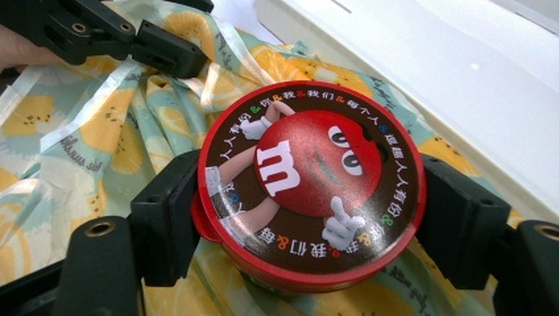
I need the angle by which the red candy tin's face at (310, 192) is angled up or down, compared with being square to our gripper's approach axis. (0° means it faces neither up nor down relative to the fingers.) 43° up
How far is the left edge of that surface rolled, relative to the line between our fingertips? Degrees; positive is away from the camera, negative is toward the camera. 0
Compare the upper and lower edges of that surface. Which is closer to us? the lower edge
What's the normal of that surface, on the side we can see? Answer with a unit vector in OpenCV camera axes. x=0.02, y=-0.44, z=-0.90
